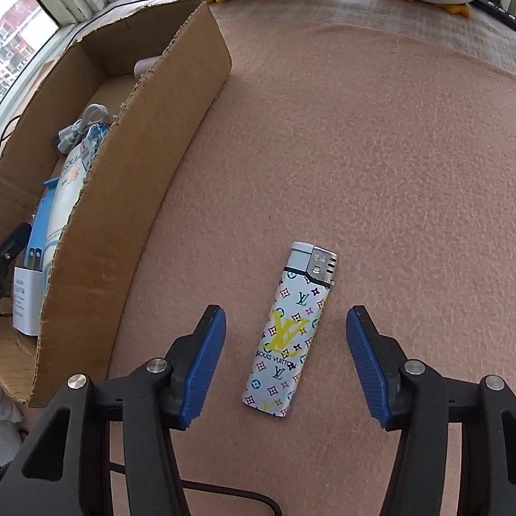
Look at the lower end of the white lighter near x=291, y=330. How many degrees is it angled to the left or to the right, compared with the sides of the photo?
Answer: Left by 19°
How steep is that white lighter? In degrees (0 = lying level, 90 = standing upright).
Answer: 1°
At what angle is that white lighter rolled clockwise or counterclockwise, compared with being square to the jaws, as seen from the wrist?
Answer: CW by 21°
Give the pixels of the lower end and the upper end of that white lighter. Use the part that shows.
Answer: x=262, y=411 and x=319, y=246
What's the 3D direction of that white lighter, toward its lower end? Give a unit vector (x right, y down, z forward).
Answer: [-0.34, 0.93, -0.13]
